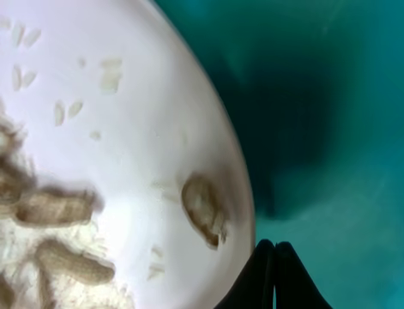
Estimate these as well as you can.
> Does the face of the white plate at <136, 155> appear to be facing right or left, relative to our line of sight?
left
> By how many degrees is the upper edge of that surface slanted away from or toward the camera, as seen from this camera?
14 degrees toward
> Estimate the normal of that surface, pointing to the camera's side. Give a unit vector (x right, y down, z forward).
(-0.22, 0.22, -0.95)
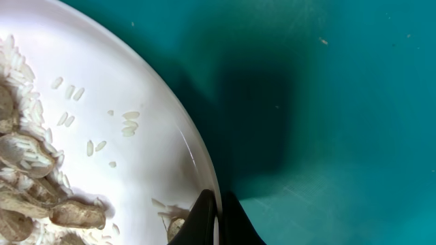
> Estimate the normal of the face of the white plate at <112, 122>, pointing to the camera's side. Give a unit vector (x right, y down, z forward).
(-0.08, 0.19, -0.98)
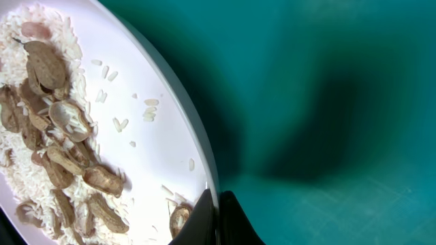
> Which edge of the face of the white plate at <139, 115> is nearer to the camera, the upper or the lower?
upper
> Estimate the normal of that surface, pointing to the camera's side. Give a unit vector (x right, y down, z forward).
(-0.35, 0.25, -0.90)
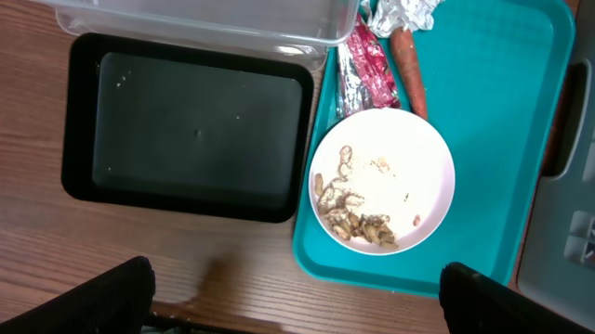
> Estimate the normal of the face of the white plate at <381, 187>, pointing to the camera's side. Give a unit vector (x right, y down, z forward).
(0.13, 0.06, -0.99)
